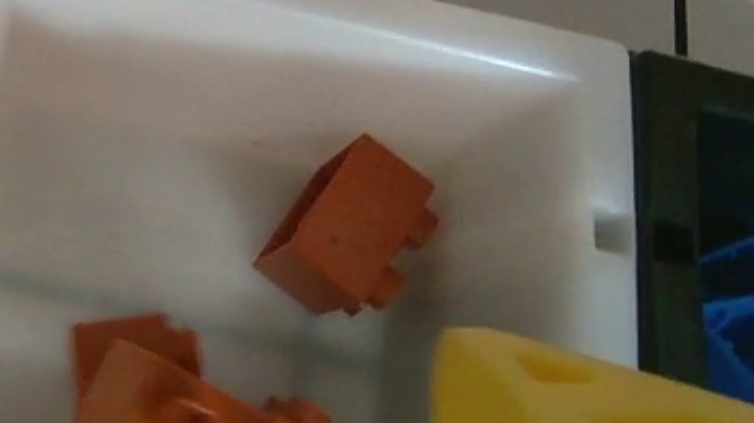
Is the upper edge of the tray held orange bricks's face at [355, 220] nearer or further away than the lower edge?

Further away.

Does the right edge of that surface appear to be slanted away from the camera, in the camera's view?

Yes.

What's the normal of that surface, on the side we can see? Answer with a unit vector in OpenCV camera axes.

[0.34, -0.17, -0.92]

